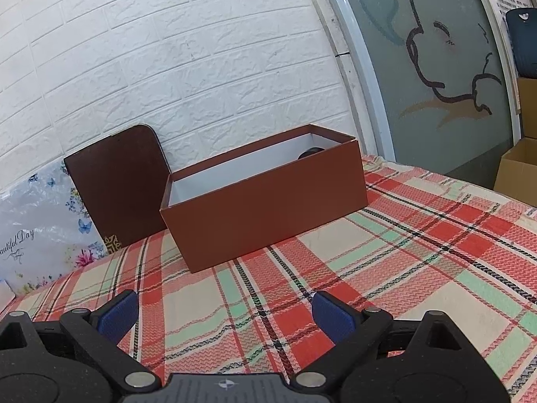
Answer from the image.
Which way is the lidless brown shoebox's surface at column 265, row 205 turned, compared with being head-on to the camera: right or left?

Right.

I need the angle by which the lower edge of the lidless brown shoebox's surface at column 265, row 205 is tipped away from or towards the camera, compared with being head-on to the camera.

24° away from the camera.

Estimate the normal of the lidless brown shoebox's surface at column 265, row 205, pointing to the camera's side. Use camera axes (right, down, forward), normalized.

(0.25, 0.39, -0.89)

